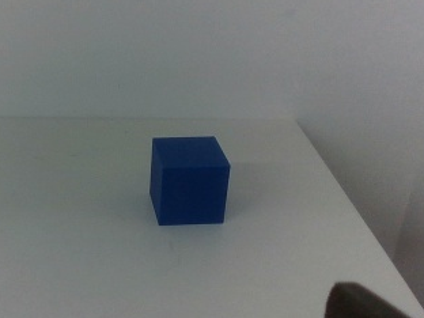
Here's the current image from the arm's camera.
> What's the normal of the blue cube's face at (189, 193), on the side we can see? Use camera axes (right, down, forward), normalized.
(0.21, 0.51, -0.83)
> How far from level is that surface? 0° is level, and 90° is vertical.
86°.
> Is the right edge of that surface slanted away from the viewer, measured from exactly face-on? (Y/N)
Y
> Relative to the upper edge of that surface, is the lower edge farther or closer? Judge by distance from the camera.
Farther.
